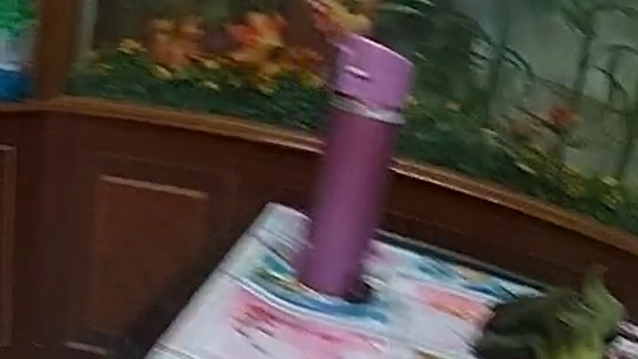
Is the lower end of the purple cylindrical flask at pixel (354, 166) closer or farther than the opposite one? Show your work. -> Ends: lower (327, 294); upper (379, 40)
Axis, upper to lower (right, down, forward): (-0.19, 0.95, 0.24)
Result: farther
